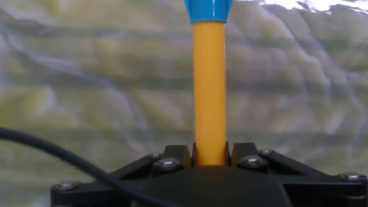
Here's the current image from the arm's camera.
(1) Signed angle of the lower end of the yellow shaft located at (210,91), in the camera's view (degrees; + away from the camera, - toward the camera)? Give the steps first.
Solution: Ends: lower (211,165); upper (209,21)
Axis, upper to lower (right, down, forward): x=0.02, y=1.00, z=0.08
Result: 3
